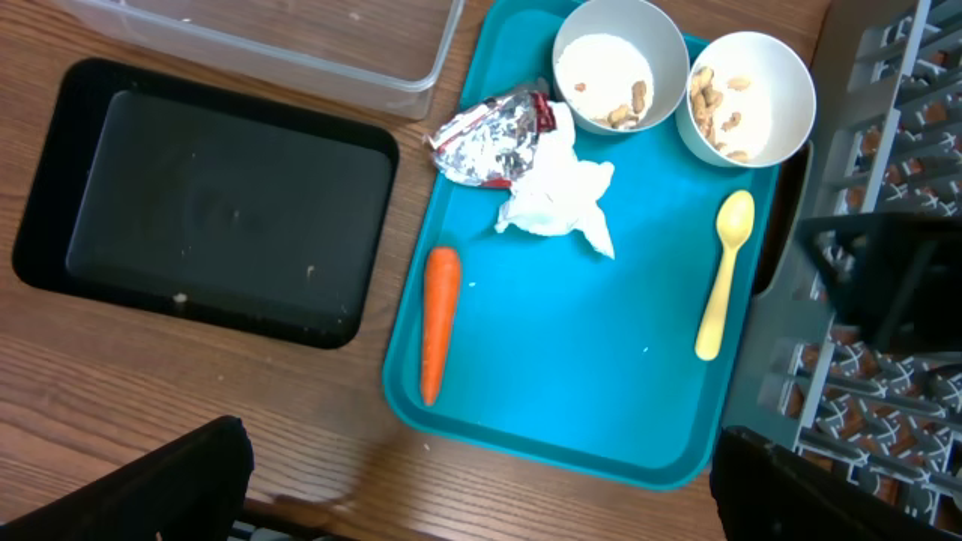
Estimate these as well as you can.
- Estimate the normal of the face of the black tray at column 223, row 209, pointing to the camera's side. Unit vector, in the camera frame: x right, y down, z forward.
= (0.09, -0.04, -1.00)
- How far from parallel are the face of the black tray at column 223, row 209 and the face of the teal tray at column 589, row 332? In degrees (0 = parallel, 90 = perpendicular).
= 0°
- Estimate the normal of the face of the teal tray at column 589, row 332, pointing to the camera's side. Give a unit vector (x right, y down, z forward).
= (0.08, -0.05, -1.00)
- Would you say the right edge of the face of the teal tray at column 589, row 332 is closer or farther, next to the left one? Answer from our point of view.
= farther
